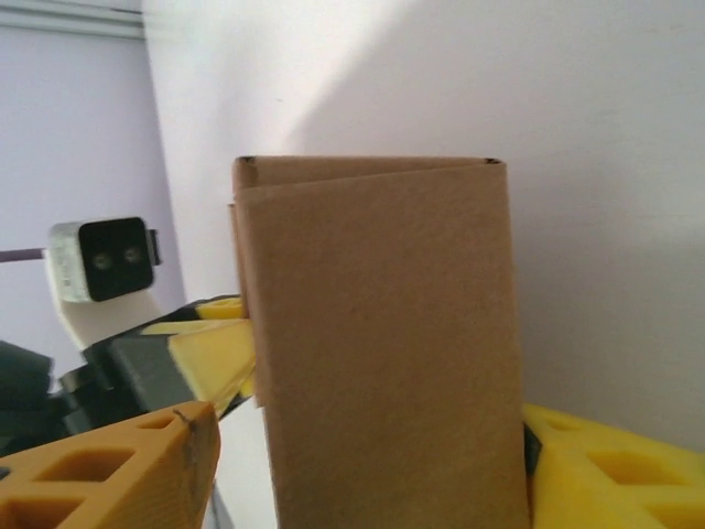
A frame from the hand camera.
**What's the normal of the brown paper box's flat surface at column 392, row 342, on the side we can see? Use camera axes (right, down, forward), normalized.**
(0.21, 0.07, -0.98)

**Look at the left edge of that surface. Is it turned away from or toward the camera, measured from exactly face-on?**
toward

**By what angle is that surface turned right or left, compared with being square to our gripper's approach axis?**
14 deg right

